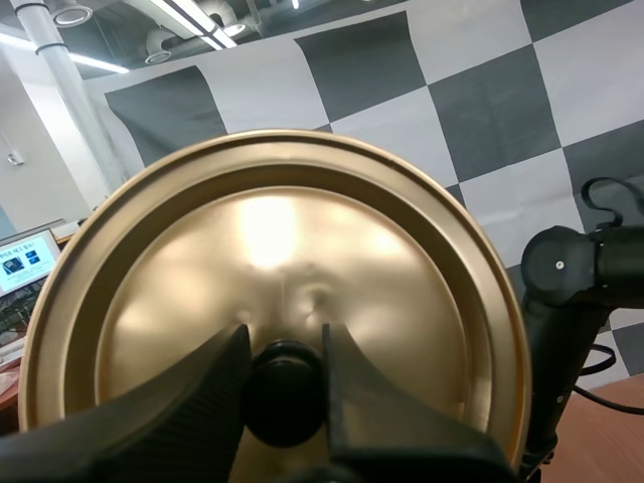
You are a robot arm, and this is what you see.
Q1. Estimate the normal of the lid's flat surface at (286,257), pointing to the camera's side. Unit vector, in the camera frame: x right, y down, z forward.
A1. [0.04, -0.12, -0.99]

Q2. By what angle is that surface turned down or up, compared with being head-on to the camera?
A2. 5 deg up

